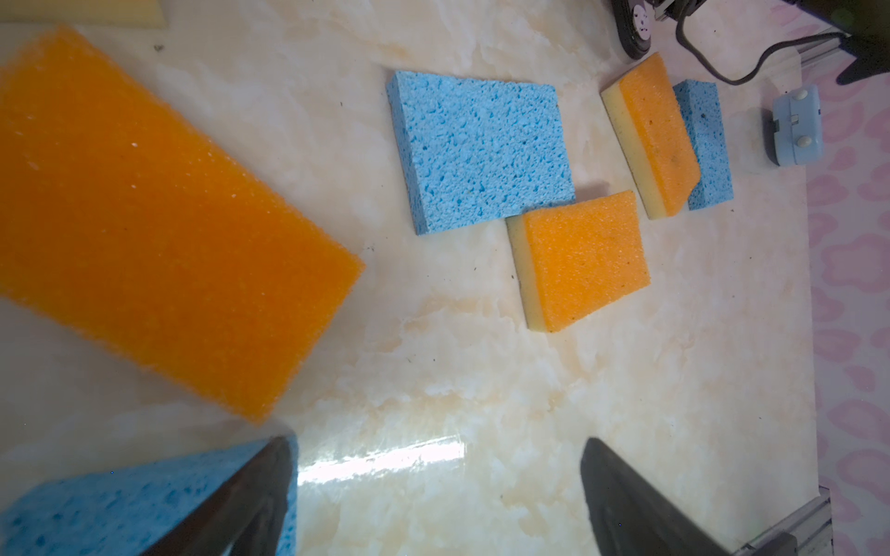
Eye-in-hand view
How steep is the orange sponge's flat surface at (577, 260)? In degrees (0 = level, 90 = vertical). 1°.
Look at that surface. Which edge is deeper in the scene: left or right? The right edge.
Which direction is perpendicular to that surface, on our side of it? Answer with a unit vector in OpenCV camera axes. [0.50, -0.06, -0.86]
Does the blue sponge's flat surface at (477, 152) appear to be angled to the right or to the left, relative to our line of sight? To the right.
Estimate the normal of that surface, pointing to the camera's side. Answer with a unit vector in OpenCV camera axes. [0.51, -0.05, -0.86]
